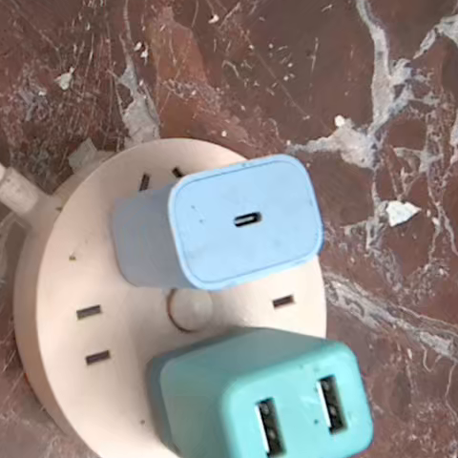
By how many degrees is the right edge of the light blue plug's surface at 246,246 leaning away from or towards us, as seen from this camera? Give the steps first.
Normal (right, down, forward): x=0.52, y=-0.08, z=-0.85
Result: 33° away

